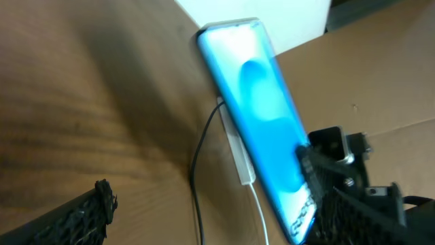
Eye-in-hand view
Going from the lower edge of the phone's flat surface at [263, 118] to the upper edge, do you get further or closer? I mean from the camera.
Further.

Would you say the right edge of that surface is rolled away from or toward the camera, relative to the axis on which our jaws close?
Away.

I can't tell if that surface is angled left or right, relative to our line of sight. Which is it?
Right.

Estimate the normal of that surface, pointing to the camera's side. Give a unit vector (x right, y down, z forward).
(0.69, -0.18, -0.70)

